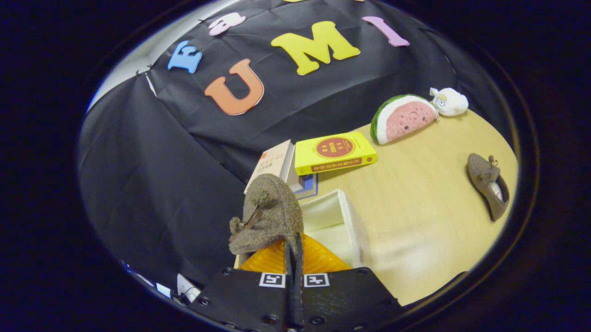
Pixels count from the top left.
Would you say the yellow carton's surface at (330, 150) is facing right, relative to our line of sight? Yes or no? No.
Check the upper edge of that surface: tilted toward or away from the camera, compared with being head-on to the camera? Away.
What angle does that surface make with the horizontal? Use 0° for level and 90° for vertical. 20°.
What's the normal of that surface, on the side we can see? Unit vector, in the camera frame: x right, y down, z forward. [-0.25, -0.72, -0.65]
